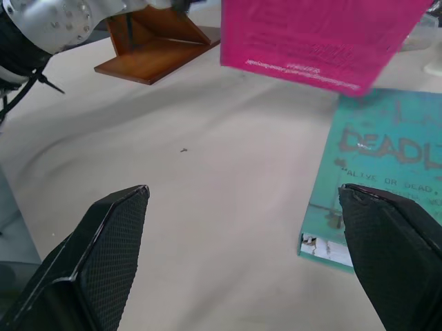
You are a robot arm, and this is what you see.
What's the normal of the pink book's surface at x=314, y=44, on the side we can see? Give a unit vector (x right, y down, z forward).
[-0.26, 0.81, -0.52]
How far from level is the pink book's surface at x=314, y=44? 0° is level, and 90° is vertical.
78°
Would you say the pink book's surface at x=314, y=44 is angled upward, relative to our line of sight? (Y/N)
N
